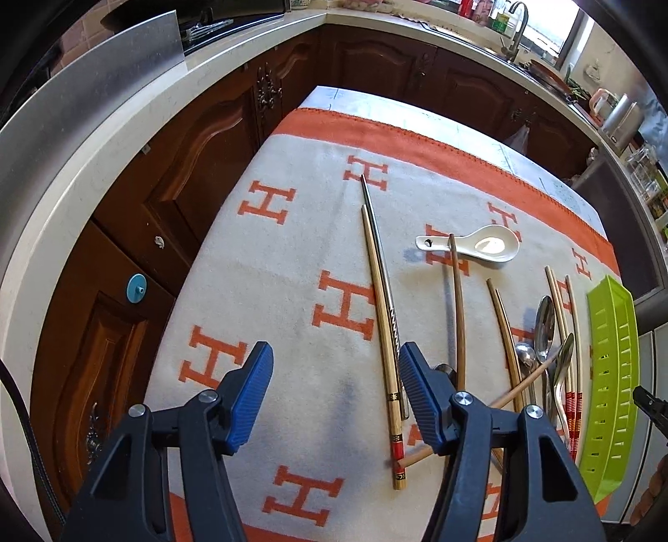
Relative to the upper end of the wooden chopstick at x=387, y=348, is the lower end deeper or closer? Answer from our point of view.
Closer

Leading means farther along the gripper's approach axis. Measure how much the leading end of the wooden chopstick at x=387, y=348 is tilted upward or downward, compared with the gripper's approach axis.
Up by 51 degrees

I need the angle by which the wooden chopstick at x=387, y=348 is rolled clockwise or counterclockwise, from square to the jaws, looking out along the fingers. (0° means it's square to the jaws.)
CCW by 6 degrees

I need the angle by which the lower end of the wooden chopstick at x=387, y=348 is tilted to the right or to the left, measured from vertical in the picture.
Right by 7 degrees

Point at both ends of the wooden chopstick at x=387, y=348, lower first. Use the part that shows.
x=400, y=489 and x=363, y=205

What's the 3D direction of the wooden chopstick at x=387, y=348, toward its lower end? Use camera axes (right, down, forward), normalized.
x=0.08, y=0.89, z=-0.44

